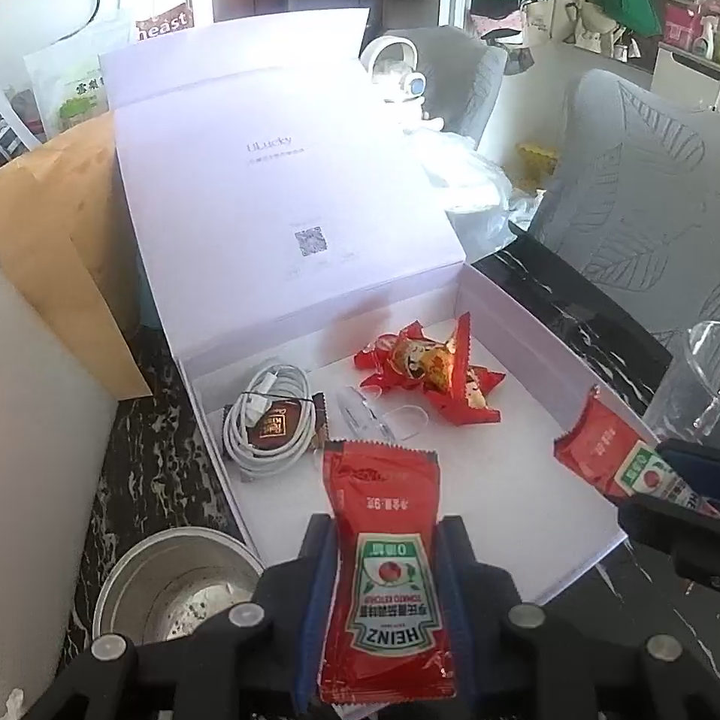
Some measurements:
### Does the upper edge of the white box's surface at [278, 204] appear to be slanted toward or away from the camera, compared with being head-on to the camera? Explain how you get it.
Normal (right, down, forward): [0.26, -0.21, -0.94]
Result: Away

